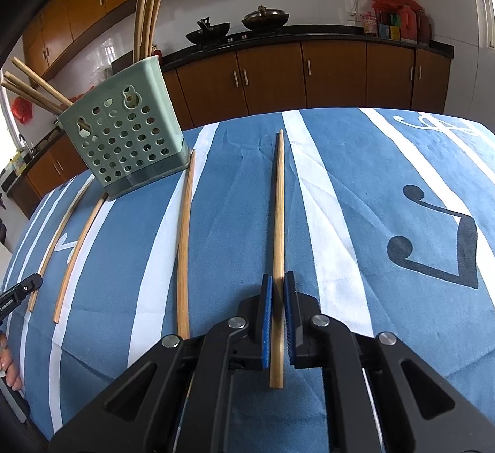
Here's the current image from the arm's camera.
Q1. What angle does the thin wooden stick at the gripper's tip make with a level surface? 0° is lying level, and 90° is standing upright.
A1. 0°

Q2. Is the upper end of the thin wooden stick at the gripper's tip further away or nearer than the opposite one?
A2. Further away

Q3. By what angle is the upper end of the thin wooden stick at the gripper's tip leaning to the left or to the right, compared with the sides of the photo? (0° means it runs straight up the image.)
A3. To the right by 1°

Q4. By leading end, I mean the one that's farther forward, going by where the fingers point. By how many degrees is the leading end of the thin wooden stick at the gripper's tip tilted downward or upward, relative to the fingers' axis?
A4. Upward by 36°

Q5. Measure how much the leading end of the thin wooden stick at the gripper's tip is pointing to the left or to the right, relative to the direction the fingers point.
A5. To the right by 1°

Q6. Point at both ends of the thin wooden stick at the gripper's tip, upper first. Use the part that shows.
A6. (281,129) and (276,388)

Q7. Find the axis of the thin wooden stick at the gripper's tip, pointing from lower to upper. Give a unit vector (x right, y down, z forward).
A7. (0.11, -0.77, 0.63)

